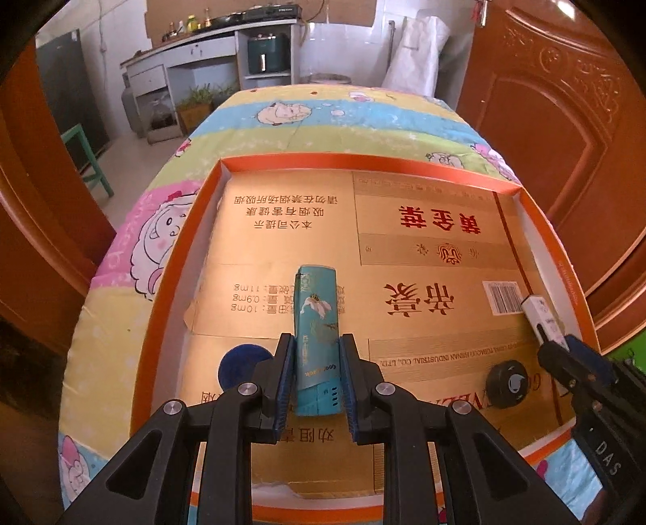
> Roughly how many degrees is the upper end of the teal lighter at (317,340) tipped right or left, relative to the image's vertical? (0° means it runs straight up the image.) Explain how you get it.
Ends: upper (314,264); lower (320,416)
Result: 2 degrees left
